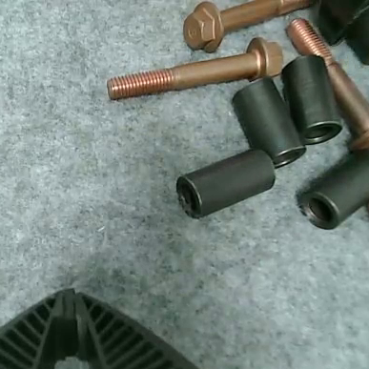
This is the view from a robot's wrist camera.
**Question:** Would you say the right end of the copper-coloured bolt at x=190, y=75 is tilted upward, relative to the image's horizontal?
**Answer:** Yep.

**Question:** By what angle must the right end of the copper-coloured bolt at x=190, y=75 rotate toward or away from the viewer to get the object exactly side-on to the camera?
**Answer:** Turn it 18° toward the viewer.

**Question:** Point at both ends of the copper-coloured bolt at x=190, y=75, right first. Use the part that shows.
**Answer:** x=282, y=57 and x=108, y=91

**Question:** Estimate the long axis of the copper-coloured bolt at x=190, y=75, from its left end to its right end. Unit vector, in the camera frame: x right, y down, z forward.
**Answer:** (0.95, -0.19, 0.25)

